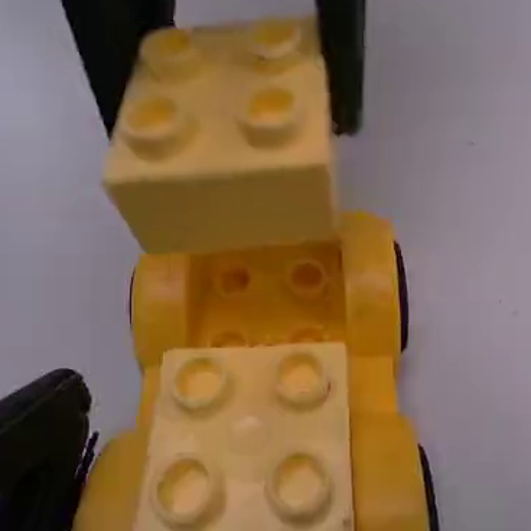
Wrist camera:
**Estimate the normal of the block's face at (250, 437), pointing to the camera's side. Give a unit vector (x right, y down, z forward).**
(-0.12, -0.58, -0.81)

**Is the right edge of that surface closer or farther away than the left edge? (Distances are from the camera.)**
Closer.

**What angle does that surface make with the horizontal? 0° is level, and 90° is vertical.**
1 degree.

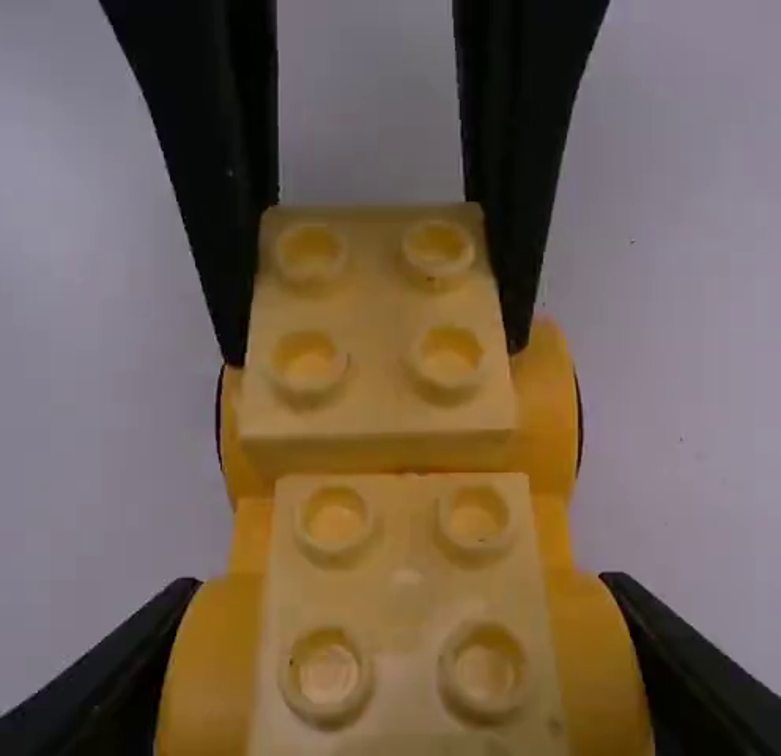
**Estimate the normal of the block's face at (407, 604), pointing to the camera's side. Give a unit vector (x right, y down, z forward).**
(0.00, -0.56, -0.83)

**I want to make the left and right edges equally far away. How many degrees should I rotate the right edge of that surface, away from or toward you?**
Turn it toward me by 1 degree.

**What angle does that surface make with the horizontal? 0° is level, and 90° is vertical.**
3 degrees.

